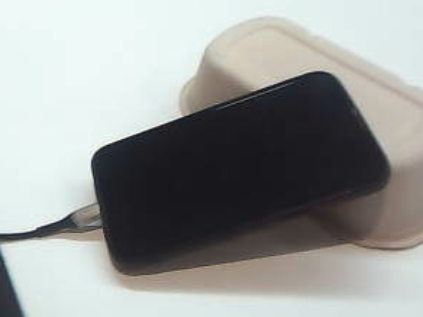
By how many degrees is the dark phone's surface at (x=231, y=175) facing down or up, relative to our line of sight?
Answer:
Up by 25°
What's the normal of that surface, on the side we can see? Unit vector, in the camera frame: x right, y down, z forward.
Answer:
(-0.22, -0.43, -0.88)
